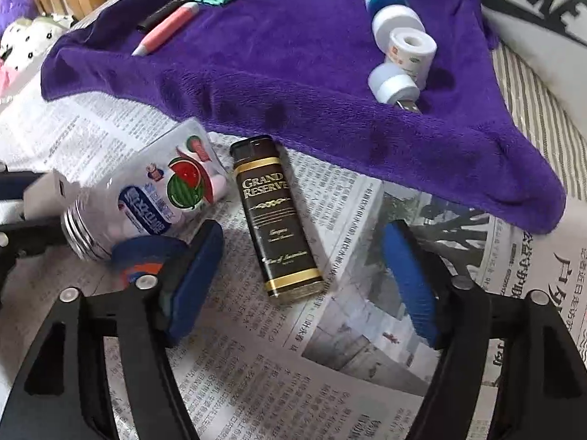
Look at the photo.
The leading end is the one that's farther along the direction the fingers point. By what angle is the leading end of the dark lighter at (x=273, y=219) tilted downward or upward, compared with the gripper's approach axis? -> Upward by 39 deg.
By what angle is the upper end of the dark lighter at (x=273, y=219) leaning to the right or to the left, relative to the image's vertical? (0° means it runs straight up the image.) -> To the left by 16 deg.
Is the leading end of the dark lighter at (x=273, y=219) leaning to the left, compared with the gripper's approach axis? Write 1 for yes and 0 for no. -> 1
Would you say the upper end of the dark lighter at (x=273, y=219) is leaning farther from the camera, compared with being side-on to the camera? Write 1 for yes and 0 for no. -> 1
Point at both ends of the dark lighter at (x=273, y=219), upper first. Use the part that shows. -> (x=250, y=137) and (x=298, y=300)
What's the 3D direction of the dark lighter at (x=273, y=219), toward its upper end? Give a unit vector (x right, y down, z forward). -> [-0.29, -0.88, 0.38]
